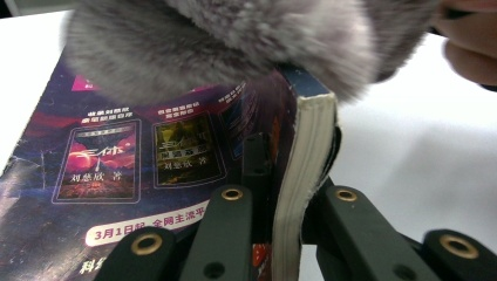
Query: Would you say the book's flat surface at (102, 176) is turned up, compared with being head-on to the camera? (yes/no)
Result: yes
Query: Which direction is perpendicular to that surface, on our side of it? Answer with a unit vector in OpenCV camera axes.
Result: (0.04, -0.70, -0.71)
